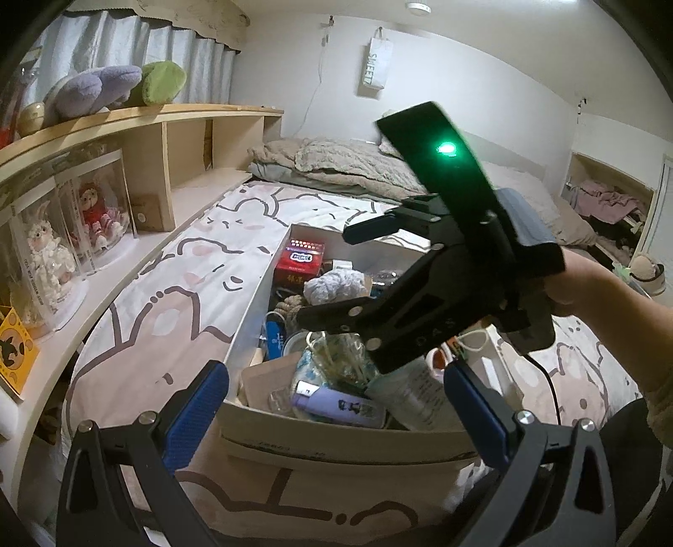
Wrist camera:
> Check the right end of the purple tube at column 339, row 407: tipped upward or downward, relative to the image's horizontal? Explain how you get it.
Ends: right column 385, row 419; left column 294, row 393
Result: Down.
